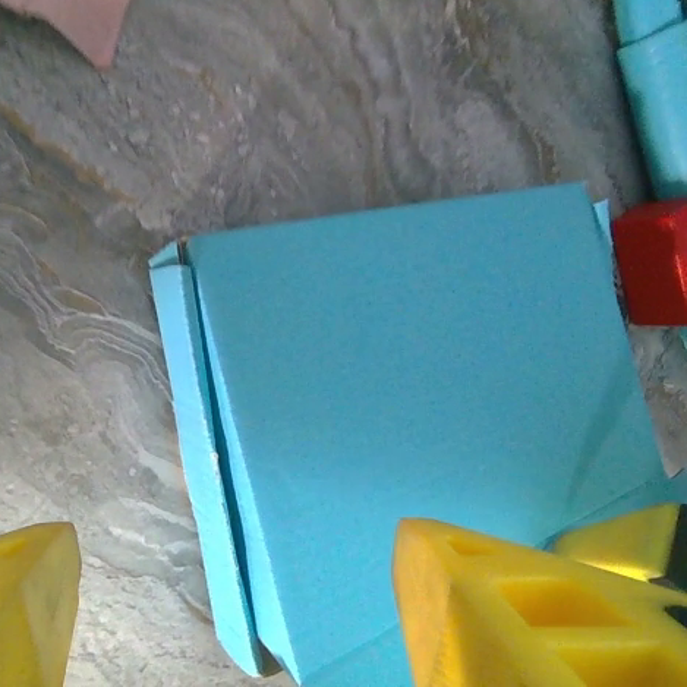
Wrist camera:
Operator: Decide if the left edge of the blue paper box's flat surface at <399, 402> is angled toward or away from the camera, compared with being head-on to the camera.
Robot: Toward the camera.
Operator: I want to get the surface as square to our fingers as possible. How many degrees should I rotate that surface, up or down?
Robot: Turn it 34 deg down.
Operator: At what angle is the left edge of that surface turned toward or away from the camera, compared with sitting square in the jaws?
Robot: 25 deg toward the camera.
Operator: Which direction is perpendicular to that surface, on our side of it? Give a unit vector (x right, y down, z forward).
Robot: x=0.59, y=-0.13, z=-0.80
